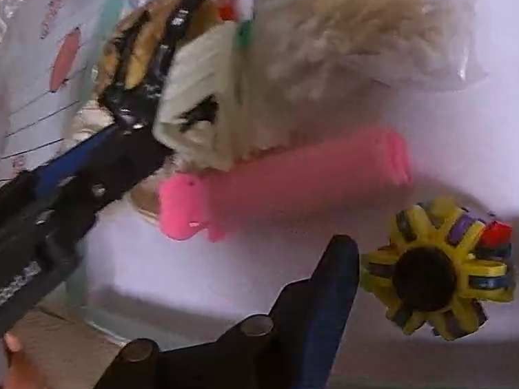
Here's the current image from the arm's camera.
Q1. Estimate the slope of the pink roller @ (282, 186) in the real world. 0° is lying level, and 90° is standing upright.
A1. 4 degrees.

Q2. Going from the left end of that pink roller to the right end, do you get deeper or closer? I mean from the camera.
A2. Closer.

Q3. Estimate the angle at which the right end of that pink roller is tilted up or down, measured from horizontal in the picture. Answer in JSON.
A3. {"direction": "up", "degrees": 15}

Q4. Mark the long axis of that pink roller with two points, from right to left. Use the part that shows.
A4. (408, 152) and (157, 218)

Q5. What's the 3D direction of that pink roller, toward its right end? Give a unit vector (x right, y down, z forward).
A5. x=0.80, y=-0.21, z=-0.57

